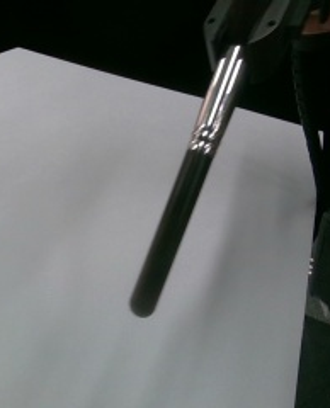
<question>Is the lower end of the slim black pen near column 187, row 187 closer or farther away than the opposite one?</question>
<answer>Closer.</answer>
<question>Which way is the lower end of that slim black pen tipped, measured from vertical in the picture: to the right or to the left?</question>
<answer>Left.</answer>
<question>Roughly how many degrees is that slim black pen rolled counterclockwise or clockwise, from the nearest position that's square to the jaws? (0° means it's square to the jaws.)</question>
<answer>22° CW.</answer>
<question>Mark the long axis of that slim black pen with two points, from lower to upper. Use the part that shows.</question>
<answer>column 139, row 315 and column 240, row 46</answer>
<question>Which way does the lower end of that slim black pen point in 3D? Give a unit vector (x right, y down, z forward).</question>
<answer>[-0.35, 0.94, -0.07]</answer>
